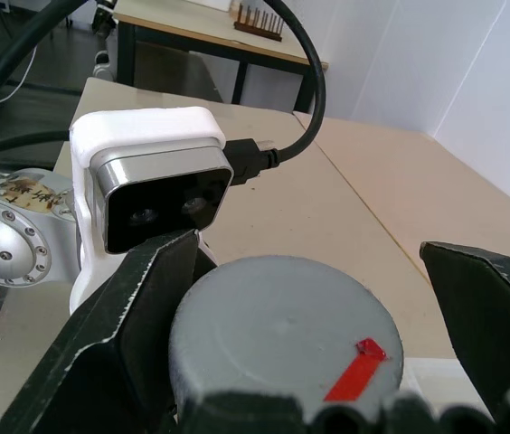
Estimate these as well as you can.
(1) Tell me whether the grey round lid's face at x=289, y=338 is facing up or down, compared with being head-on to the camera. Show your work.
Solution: Normal (right, down, forward): [0.07, -0.77, -0.63]
Result: up
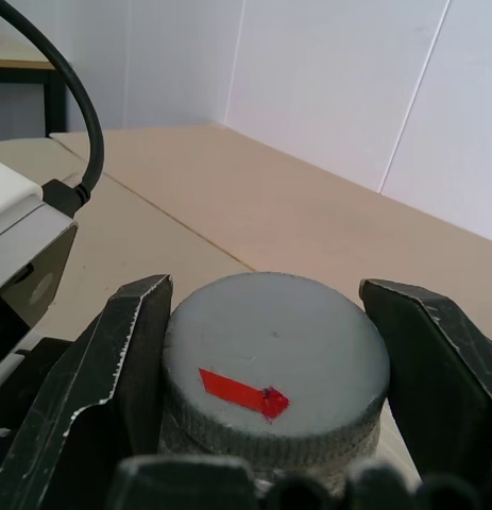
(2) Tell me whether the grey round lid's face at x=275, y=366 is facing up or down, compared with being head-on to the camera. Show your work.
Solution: Normal (right, down, forward): [0.07, -0.84, -0.54]
Result: up
